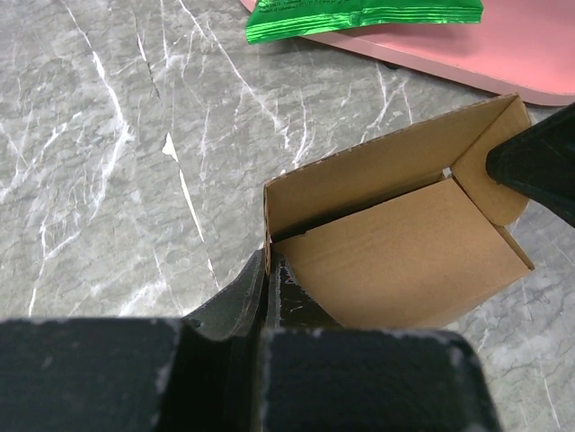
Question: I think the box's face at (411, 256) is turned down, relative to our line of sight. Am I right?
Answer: nope

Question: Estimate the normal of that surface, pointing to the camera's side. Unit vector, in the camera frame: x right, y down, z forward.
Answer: (0.02, -0.43, -0.90)

